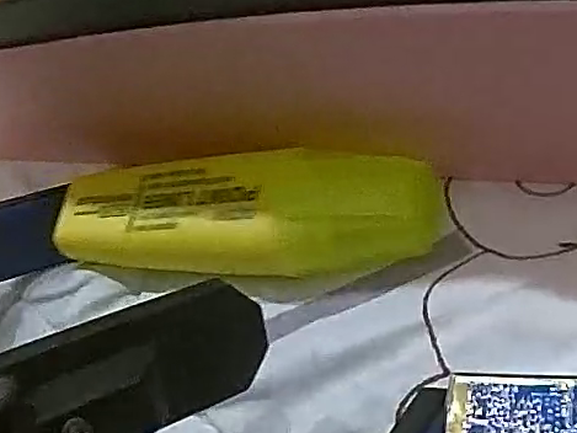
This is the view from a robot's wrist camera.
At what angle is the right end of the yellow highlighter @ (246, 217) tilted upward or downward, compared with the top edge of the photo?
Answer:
up by 3 deg
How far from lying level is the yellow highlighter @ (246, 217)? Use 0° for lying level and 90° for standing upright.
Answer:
1 deg
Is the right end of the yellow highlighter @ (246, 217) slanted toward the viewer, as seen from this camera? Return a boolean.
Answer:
true
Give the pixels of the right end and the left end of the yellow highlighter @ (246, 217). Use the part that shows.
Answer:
(443, 208) and (52, 226)
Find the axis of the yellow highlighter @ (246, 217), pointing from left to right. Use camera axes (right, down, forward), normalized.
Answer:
x=0.84, y=-0.04, z=-0.54
